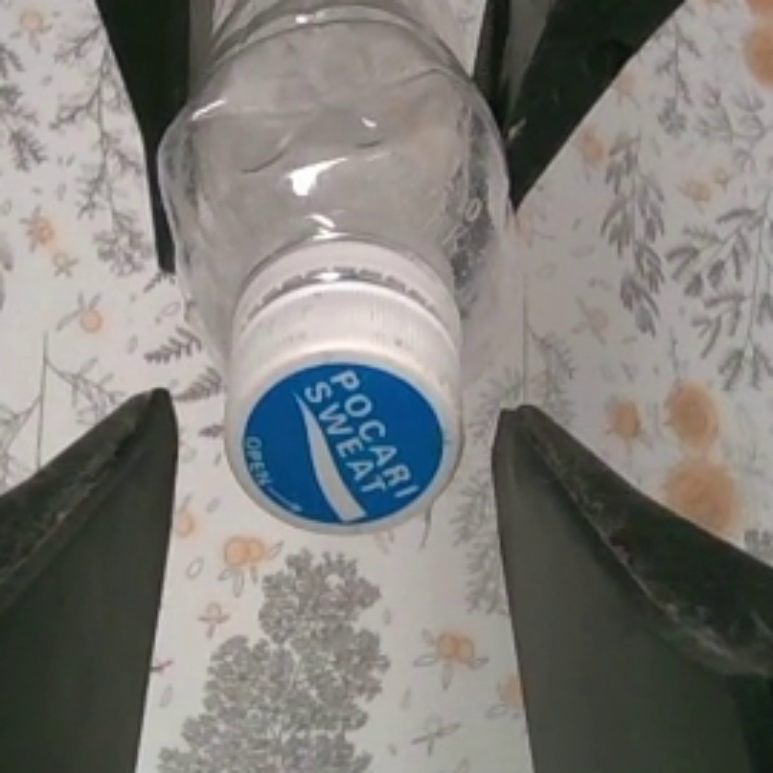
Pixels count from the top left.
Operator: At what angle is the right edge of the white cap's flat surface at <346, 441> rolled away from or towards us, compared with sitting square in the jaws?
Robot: 2 degrees away from us.
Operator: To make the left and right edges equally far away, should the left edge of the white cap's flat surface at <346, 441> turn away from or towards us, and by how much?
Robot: Turn it 2 degrees away from us.
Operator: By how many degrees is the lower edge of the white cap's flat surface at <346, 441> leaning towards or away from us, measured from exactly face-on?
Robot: 33 degrees away from us.
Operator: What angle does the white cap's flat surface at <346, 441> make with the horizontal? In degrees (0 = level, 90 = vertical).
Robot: 47 degrees.
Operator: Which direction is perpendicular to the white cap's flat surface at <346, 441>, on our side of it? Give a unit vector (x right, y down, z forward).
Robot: (0.07, 0.51, -0.86)
